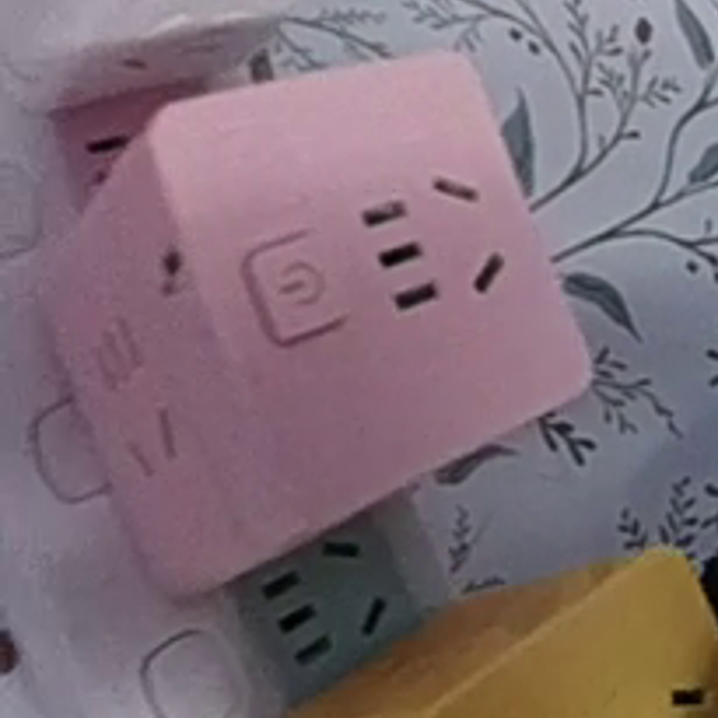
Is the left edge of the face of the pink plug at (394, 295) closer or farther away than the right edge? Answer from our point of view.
Closer
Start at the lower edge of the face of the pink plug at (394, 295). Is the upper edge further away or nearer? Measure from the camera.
Further away
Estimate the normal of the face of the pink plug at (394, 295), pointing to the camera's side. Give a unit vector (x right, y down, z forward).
x=0.47, y=-0.29, z=-0.83
